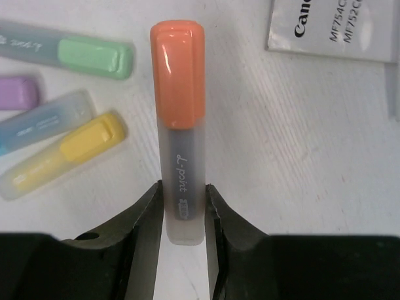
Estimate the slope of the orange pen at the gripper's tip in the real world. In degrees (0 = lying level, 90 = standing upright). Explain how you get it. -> Ends: upper x=175, y=20; lower x=186, y=245
Axis, lower to upper (right, down, forward): (-0.01, -0.91, -0.42)
Up: (-0.10, 0.22, -0.97)
Result: 12°
